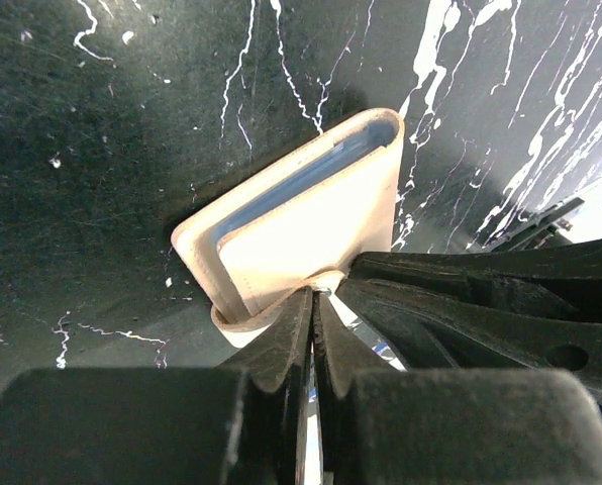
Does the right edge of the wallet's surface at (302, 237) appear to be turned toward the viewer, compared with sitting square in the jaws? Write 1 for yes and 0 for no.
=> 0
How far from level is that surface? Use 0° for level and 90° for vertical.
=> 3°
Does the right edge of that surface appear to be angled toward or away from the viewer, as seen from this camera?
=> away
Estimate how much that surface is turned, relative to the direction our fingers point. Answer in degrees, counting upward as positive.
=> -4
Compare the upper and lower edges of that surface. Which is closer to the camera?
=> upper
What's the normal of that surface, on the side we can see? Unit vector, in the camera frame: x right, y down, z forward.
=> [0.56, 0.66, -0.51]
